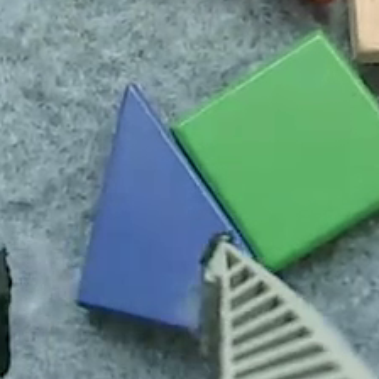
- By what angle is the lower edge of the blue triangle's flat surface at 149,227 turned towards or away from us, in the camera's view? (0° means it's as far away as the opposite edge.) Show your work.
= Normal (right, down, forward): x=-0.10, y=-0.14, z=-0.99
Result: 5° towards us
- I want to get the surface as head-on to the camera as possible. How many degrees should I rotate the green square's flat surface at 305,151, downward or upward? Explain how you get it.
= Normal (right, down, forward): x=-0.04, y=-0.15, z=-0.99
Result: Turn it 12° downward
